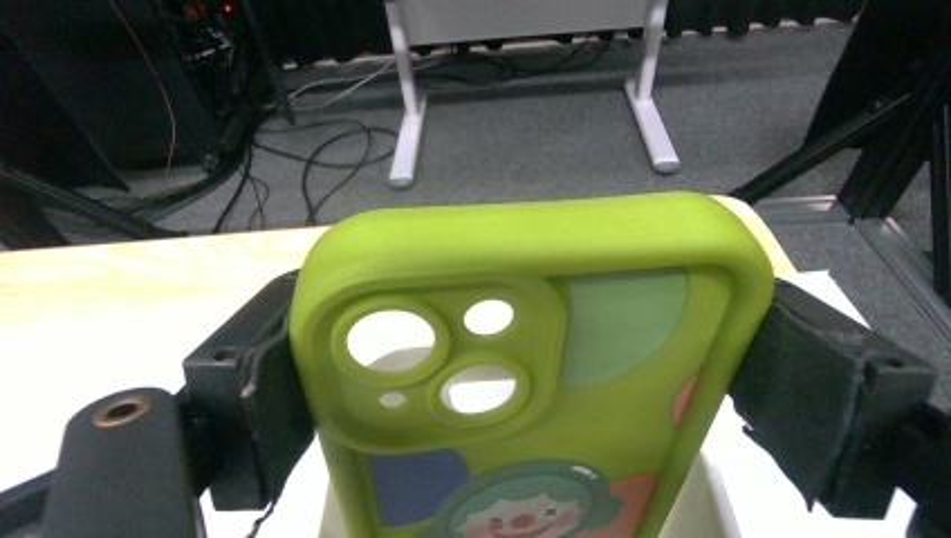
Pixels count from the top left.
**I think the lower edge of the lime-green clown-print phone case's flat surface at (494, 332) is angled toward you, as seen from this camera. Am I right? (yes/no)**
No.

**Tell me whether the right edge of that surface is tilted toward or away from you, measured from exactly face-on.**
Away from me.

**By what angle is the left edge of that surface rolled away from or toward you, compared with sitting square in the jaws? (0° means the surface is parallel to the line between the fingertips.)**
Toward me by 6 degrees.

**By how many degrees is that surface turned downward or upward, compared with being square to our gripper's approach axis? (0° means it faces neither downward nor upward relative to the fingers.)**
Downward by 14 degrees.

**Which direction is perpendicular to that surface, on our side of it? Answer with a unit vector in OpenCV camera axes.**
x=0.12, y=0.53, z=-0.84

